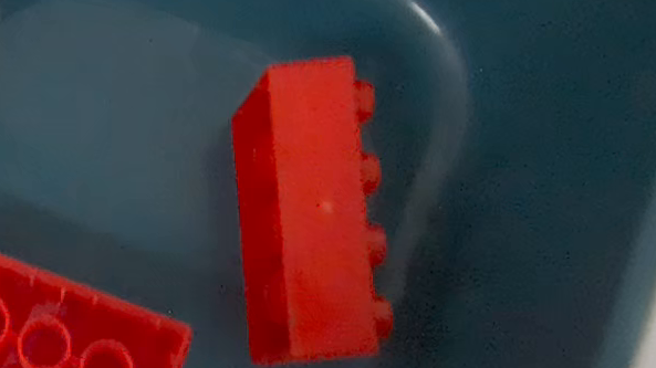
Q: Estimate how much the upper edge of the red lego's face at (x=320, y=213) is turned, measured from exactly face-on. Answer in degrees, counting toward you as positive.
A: -13
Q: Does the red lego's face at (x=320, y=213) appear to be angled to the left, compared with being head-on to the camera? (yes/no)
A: No
